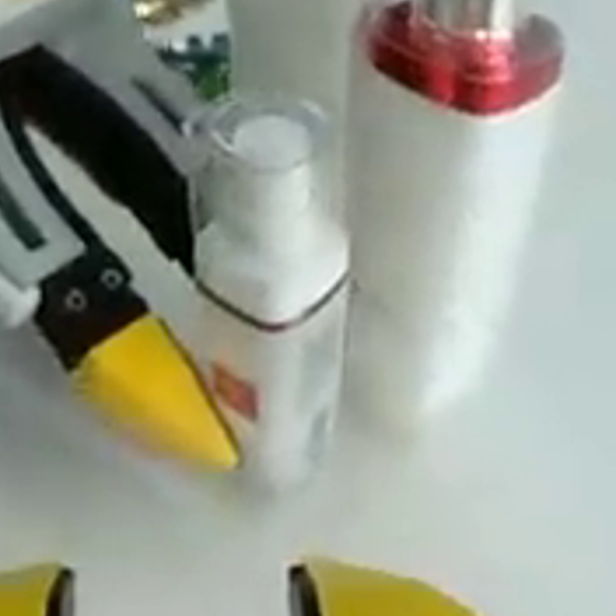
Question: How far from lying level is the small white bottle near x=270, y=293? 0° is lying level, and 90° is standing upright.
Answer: 82 degrees

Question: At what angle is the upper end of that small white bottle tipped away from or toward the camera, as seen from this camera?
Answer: 40 degrees toward

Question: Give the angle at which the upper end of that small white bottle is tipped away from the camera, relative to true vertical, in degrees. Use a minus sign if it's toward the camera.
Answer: 8

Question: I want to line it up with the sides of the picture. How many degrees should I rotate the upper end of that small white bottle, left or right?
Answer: turn it 4 degrees right

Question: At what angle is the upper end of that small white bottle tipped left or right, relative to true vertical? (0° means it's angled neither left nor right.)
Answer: 2 degrees left

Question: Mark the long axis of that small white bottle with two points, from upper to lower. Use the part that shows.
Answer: x=254, y=97 and x=281, y=488

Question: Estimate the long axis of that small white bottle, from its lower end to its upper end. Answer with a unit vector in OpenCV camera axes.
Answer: (-0.02, -0.78, -0.62)

